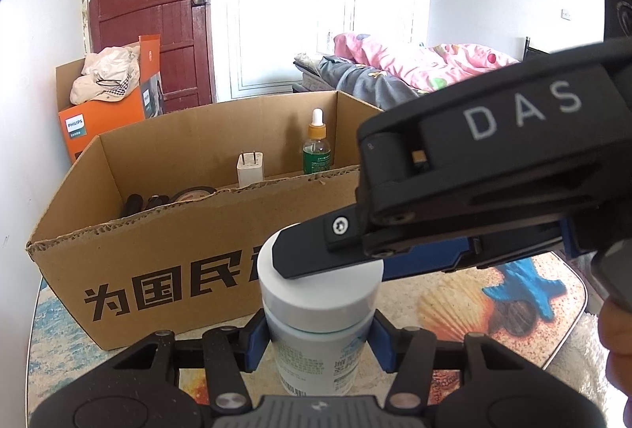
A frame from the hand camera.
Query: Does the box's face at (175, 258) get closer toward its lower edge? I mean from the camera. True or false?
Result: False
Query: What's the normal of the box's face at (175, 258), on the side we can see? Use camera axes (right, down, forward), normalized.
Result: x=0.39, y=0.55, z=-0.74
